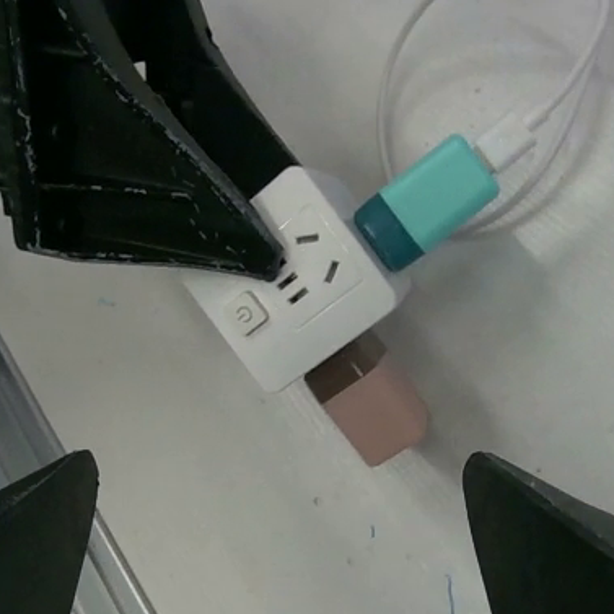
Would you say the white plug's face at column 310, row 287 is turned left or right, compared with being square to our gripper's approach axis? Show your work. Normal (right, down, forward): (-0.17, 0.12, -0.98)
Fingers: (-0.02, -0.68, 0.73)
Result: Left
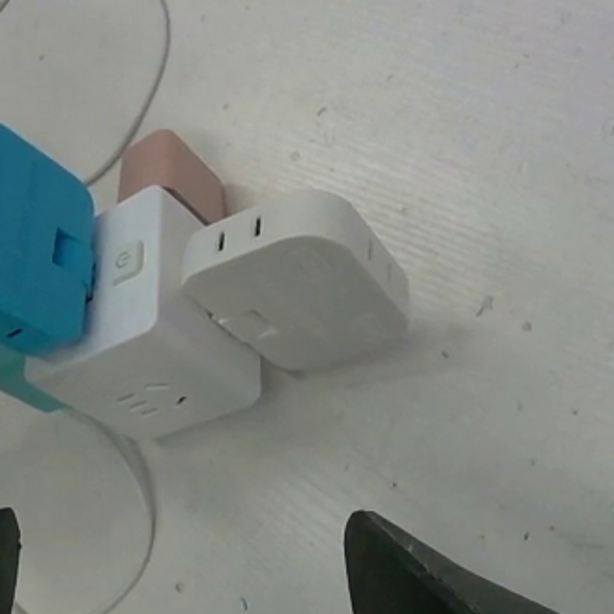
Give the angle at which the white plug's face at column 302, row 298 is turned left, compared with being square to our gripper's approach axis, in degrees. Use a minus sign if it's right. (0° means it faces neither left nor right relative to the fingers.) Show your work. Normal (right, down, forward): (0.04, 0.85, -0.52)
Fingers: (-0.11, -0.64, 0.76)
Result: 2
